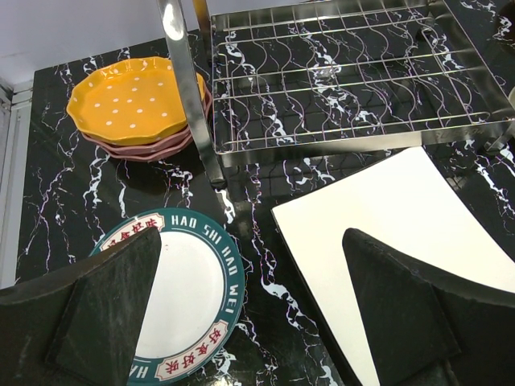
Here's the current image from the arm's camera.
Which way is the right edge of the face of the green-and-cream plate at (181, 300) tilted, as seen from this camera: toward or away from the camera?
Toward the camera.
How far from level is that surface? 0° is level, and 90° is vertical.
1°.
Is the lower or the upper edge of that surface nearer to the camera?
The lower edge.
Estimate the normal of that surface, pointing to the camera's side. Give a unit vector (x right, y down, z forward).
(-0.09, -0.49, -0.87)
